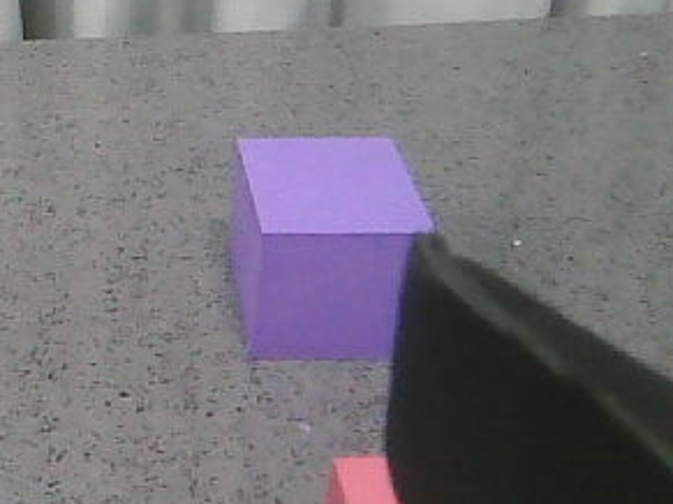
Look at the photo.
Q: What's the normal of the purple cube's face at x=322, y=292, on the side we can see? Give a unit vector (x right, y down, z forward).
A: [0.18, 0.61, -0.77]
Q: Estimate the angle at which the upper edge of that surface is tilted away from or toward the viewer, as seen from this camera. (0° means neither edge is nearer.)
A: toward by 41°
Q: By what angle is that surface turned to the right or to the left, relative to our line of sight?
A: right by 12°
